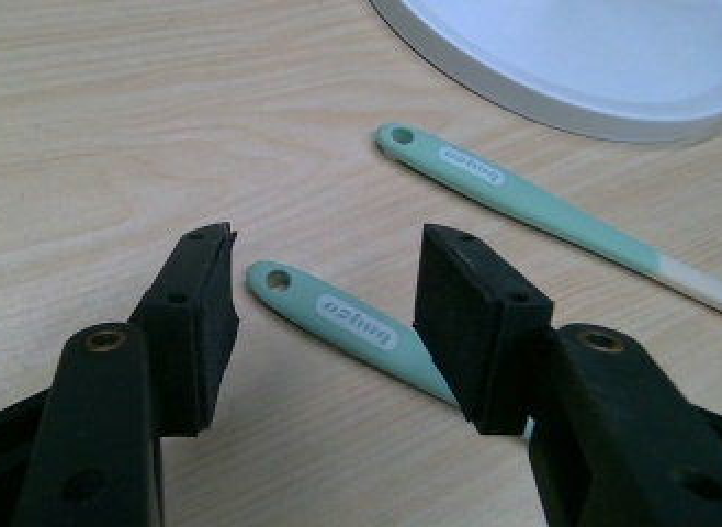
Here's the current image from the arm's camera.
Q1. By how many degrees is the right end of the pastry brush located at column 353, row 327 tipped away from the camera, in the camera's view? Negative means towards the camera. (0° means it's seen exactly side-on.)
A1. 3

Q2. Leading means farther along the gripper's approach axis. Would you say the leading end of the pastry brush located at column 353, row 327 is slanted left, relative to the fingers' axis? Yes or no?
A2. Yes

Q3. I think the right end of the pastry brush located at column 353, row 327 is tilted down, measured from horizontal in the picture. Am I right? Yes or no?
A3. Yes

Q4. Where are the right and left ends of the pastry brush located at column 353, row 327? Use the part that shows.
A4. column 466, row 393 and column 249, row 266

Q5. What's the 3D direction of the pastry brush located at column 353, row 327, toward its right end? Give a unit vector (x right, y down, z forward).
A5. [0.87, 0.50, 0.00]

